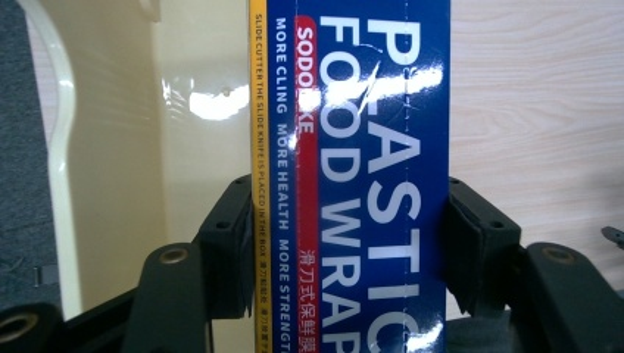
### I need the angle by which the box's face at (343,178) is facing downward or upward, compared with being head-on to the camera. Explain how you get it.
Normal (right, down, forward): [0.11, 0.04, -0.99]
Result: 3 degrees down.

